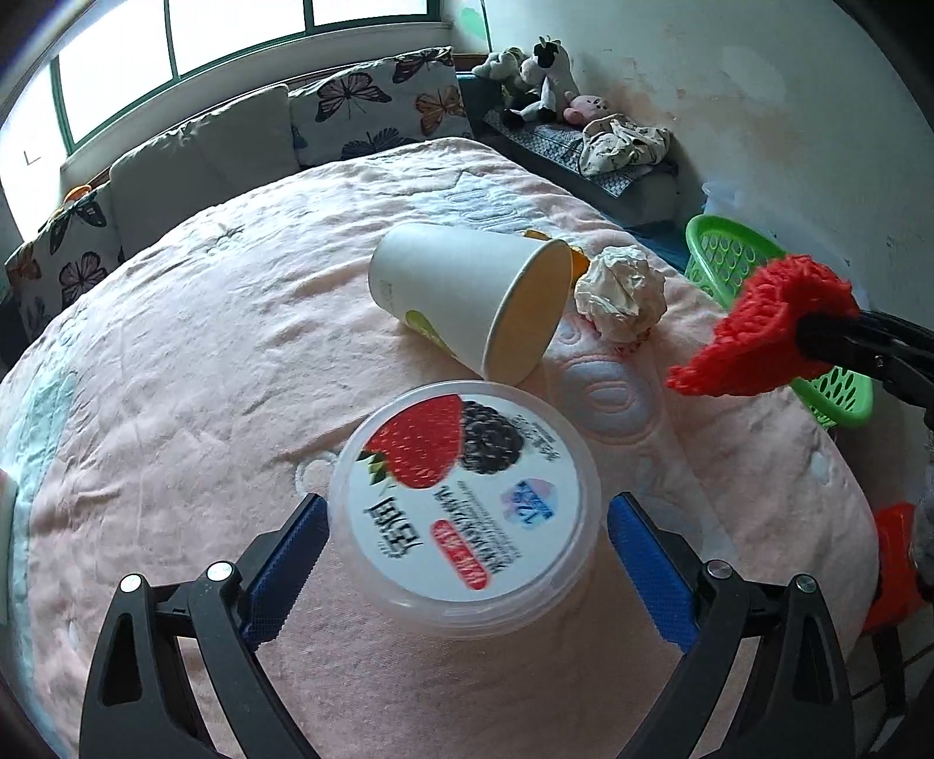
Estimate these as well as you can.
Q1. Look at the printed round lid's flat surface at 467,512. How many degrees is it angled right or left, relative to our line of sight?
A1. 3° right

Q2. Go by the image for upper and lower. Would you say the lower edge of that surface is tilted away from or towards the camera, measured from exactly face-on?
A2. towards the camera

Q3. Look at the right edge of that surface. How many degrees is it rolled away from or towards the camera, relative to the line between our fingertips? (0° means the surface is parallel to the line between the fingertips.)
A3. 2° away from the camera

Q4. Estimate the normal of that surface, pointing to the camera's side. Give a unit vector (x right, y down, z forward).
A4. (0.05, -0.64, -0.77)

